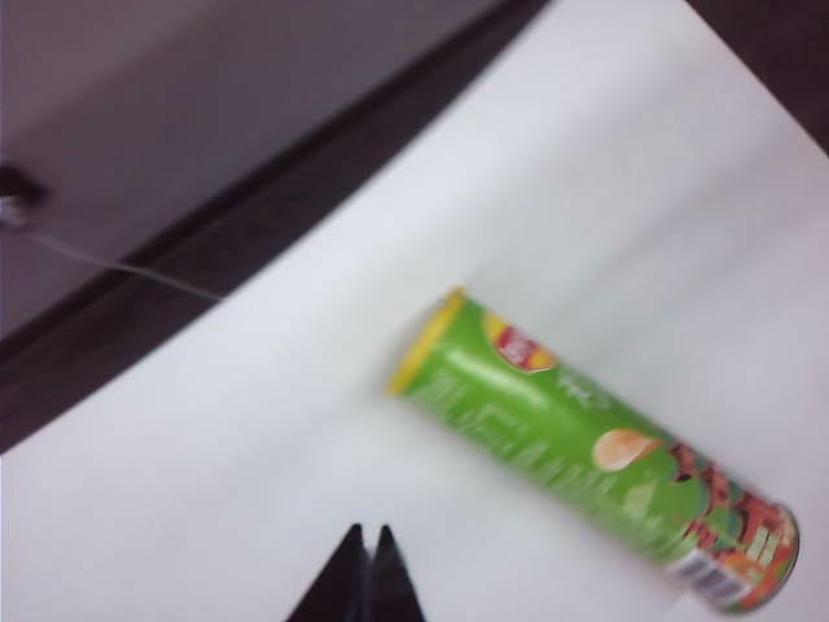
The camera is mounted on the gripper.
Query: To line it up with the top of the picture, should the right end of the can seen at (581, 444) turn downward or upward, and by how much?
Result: turn it upward by 36°
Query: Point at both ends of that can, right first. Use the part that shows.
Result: (779, 588) and (423, 329)
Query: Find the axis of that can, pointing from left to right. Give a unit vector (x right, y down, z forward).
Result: [0.81, 0.59, 0.00]
